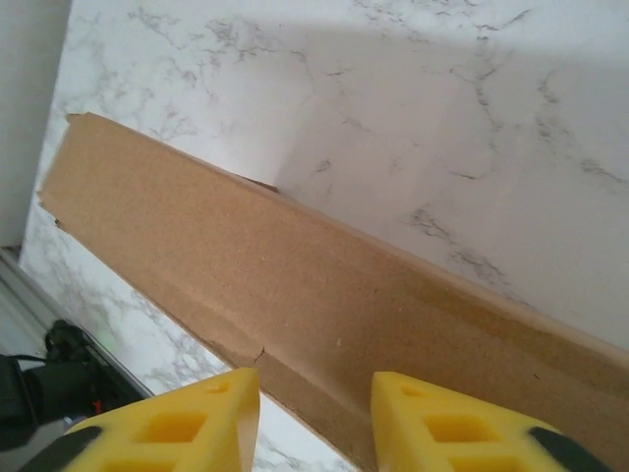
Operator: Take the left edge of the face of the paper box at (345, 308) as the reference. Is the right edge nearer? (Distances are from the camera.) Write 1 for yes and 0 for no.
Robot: 1
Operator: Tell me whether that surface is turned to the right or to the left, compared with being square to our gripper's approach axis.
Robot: to the left
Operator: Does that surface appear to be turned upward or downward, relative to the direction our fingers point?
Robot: upward
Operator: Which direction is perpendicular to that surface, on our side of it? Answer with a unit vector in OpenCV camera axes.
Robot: (-0.45, -0.17, -0.87)
